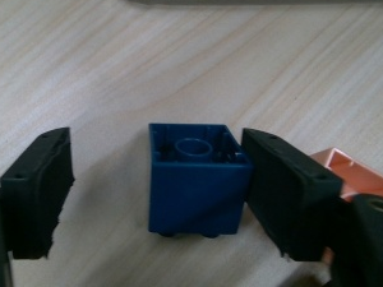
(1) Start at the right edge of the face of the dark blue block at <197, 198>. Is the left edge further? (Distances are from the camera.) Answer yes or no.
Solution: No.
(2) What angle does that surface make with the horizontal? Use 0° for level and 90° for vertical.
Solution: 37°.
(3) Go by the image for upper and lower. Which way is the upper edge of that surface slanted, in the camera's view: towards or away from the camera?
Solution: Towards.
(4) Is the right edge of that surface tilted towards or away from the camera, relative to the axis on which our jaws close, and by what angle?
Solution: 3° away.
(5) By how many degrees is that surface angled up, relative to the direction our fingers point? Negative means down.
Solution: -3
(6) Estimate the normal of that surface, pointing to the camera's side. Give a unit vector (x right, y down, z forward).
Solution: (0.25, 0.38, -0.89)
